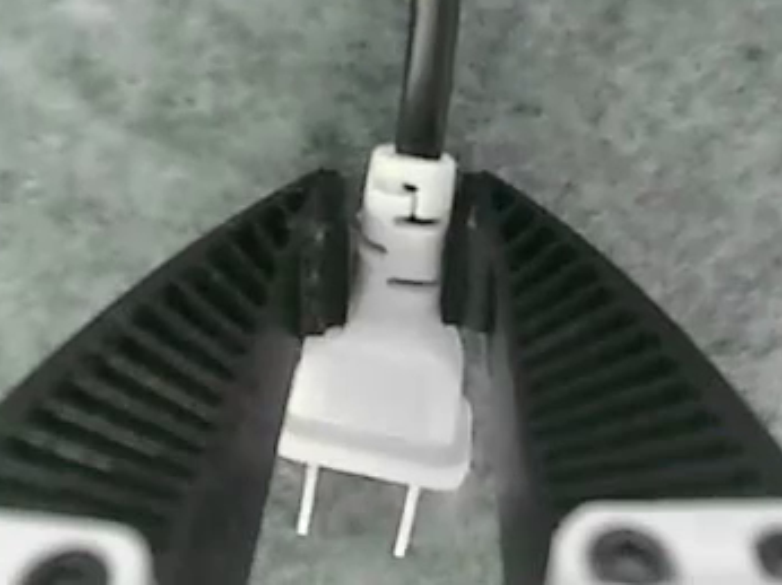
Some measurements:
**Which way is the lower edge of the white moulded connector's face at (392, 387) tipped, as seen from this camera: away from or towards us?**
away

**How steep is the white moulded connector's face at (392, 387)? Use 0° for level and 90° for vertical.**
12°

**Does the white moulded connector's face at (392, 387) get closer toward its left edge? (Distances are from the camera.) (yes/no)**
no

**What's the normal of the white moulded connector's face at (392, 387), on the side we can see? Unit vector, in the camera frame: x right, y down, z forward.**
x=-0.14, y=0.37, z=-0.92

